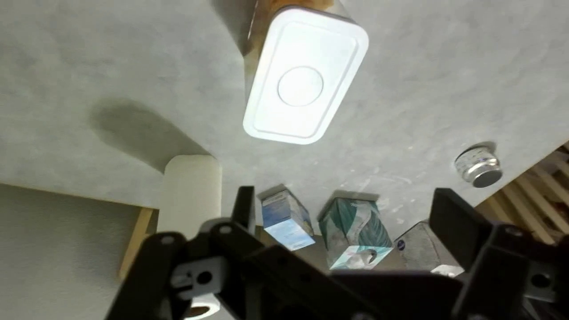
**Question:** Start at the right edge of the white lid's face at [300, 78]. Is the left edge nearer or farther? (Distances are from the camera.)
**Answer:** nearer

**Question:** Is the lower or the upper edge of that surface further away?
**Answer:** lower

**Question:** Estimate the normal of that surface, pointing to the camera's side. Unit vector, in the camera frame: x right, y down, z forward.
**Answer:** (0.10, 0.71, -0.70)

